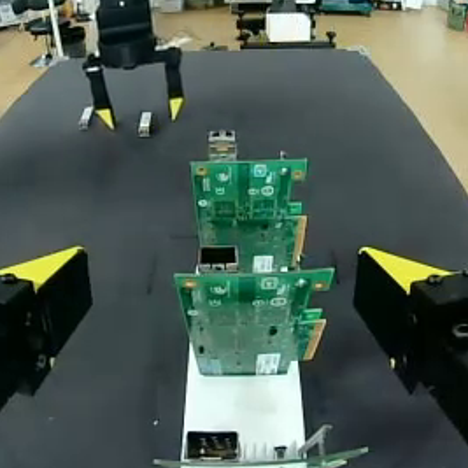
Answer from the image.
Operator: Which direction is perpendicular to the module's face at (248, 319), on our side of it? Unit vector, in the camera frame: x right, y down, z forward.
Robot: (0.01, 0.74, -0.67)
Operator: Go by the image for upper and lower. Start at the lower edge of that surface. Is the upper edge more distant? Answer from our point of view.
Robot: Nope.
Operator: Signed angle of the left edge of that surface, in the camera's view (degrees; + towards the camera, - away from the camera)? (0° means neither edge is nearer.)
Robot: 4
